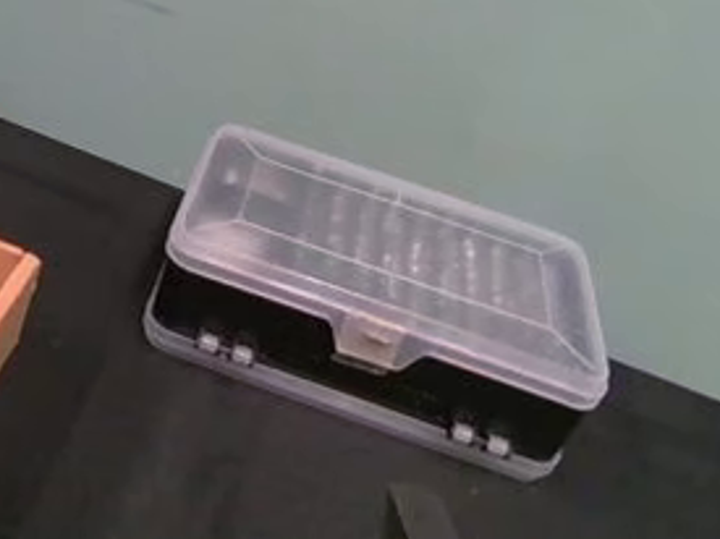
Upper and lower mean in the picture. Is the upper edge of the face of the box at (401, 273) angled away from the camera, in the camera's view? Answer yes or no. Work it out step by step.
Normal (right, down, forward): (0.35, -0.73, -0.58)
Result: Yes

